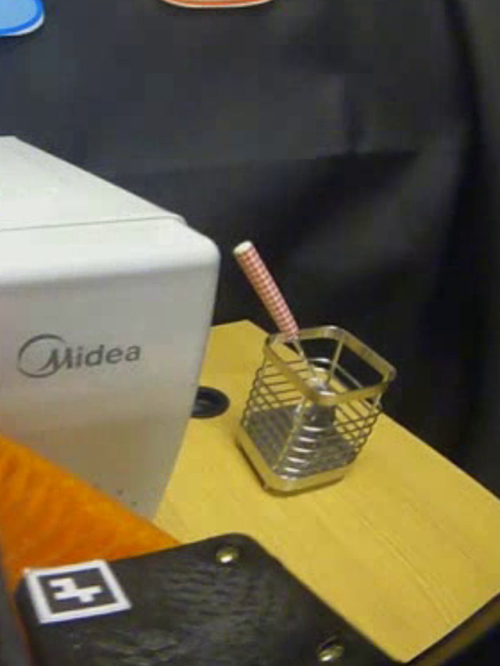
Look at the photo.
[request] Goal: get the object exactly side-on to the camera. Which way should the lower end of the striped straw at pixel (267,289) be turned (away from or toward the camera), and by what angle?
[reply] Turn it toward the camera by 20 degrees
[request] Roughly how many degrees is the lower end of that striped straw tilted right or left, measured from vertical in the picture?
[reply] Right by 30 degrees
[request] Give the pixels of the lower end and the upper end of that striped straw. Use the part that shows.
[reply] (292,335) and (239,244)
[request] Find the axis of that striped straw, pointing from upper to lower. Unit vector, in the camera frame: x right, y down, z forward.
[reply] [0.45, 0.80, 0.39]
